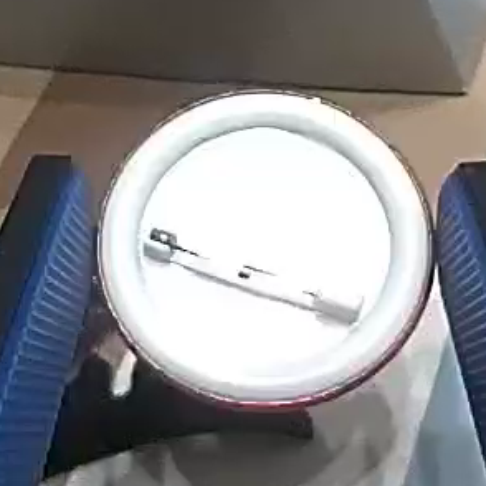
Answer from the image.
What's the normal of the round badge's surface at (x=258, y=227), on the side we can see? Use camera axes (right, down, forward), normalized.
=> [-0.02, -0.29, -0.96]
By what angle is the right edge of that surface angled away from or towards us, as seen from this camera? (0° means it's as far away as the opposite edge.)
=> 0°
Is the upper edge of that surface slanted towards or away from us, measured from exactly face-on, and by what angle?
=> 18° away
